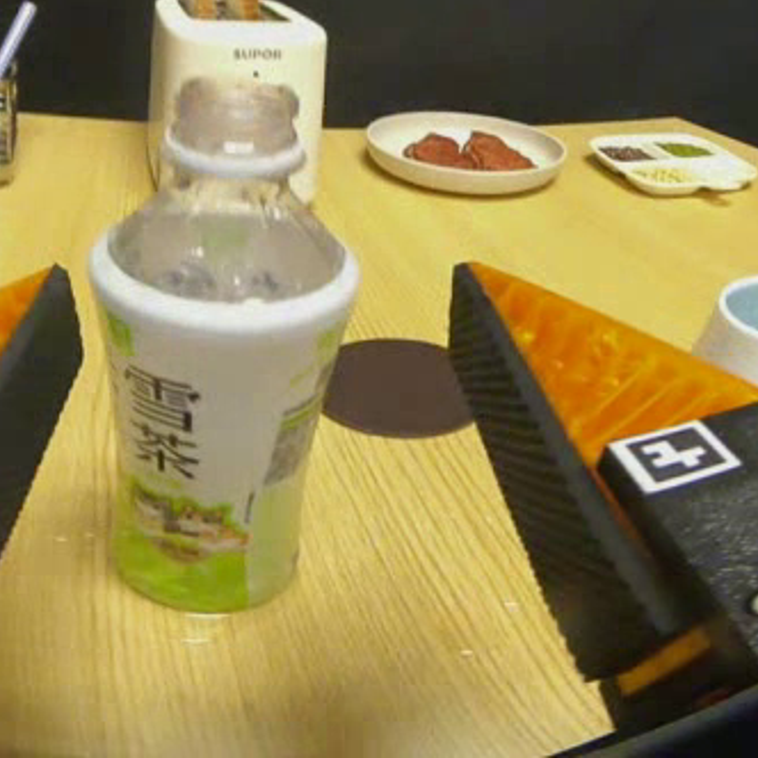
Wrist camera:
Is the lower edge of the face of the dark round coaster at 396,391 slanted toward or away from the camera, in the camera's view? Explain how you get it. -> Normal (right, down, forward): x=0.09, y=-0.75, z=-0.66
Result: toward
